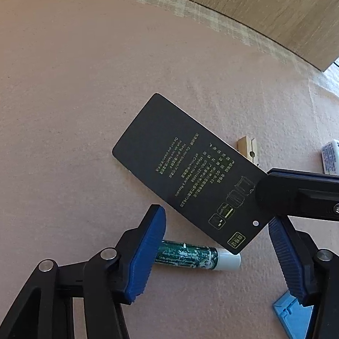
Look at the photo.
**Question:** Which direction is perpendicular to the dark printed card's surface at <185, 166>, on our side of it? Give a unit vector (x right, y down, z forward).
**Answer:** (-0.46, 0.13, -0.88)

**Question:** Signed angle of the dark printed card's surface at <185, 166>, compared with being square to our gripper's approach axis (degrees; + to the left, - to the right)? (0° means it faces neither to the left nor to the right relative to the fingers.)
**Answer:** 17

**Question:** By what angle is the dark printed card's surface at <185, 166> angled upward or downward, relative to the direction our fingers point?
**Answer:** up by 12 degrees

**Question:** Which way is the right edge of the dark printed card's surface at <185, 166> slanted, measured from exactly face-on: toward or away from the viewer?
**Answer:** toward

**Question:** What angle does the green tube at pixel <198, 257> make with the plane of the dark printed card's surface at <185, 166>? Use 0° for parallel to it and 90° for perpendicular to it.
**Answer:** 39 degrees

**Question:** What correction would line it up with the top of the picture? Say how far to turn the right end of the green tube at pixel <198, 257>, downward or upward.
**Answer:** turn it up by 8 degrees

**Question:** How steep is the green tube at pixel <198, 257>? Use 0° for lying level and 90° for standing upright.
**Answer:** 4 degrees

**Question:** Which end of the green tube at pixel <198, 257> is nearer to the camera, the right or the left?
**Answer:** left

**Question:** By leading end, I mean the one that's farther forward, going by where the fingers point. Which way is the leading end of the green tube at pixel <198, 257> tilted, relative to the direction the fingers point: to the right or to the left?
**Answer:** right

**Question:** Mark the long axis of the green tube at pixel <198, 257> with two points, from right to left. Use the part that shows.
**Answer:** <241, 262> and <156, 250>

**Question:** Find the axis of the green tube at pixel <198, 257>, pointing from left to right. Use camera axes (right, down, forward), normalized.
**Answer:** (0.91, 0.32, 0.28)

